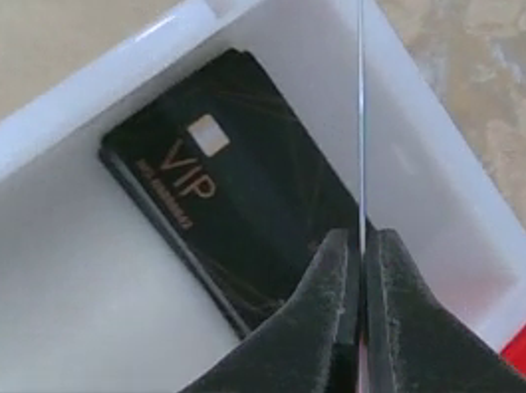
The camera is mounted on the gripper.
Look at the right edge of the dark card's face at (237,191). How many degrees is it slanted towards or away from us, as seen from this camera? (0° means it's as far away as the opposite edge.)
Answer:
away by 16°
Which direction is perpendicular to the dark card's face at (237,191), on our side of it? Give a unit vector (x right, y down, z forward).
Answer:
[0.30, -0.02, -0.95]
